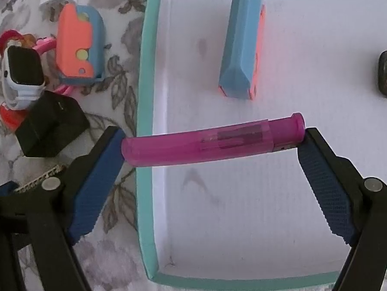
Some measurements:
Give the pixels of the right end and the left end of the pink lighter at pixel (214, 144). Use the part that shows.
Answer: (305, 127) and (122, 155)
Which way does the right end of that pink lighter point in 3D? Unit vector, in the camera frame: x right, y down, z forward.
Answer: x=0.97, y=-0.14, z=-0.20
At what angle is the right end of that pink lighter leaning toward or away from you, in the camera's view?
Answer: 8 deg toward.
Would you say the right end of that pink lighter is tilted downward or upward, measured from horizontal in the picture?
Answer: Up.
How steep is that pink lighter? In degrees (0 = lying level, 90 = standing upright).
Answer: 3 deg.
